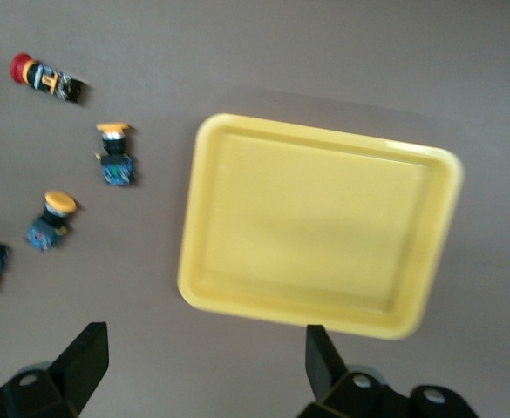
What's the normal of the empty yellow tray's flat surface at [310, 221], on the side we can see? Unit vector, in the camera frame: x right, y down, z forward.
(0.02, 0.21, -0.98)
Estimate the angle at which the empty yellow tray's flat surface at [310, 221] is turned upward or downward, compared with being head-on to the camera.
14° down.
